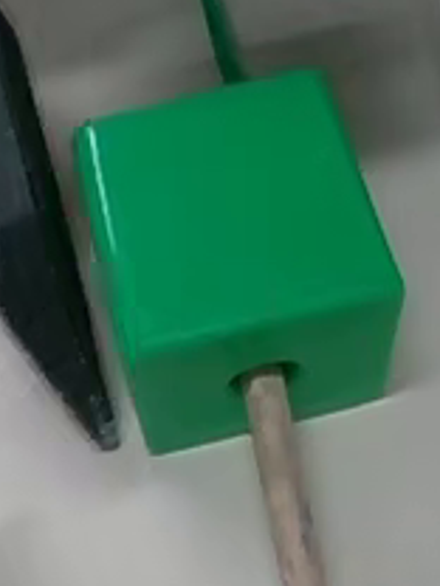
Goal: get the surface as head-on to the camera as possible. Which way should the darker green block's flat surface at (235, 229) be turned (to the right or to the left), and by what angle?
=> Turn it right by 1°.
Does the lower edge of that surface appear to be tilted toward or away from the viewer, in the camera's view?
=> Toward.
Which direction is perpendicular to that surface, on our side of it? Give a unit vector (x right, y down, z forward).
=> (-0.03, -0.42, -0.91)
